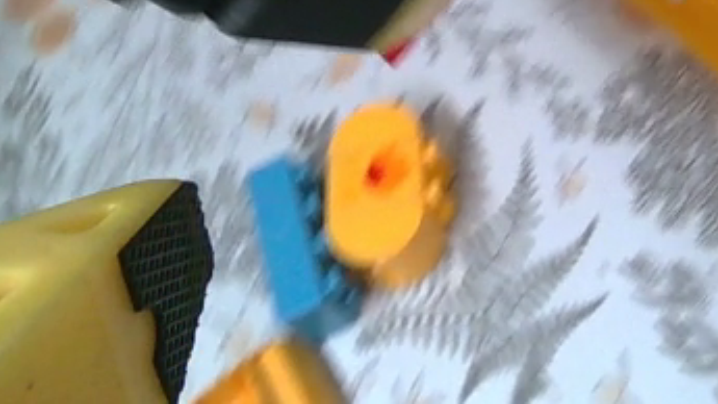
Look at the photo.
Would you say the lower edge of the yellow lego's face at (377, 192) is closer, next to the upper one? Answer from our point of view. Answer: Yes.
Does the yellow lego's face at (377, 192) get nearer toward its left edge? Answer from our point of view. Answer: No.
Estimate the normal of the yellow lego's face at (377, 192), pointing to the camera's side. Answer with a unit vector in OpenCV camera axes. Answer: x=-0.37, y=-0.34, z=-0.86
